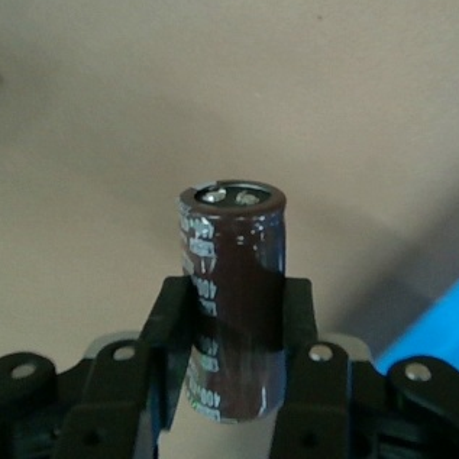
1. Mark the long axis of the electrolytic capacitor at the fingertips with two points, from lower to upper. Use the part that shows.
(238,422) and (237,181)
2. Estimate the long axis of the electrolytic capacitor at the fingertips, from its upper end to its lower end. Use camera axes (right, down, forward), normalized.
(0.01, 0.94, 0.35)
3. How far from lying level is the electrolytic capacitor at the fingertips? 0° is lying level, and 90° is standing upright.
2°.
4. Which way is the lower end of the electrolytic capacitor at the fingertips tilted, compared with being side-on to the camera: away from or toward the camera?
Away.
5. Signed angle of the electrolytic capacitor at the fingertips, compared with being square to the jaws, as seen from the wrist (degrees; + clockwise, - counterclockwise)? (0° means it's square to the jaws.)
1
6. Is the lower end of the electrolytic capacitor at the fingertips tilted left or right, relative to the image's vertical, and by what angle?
0°.
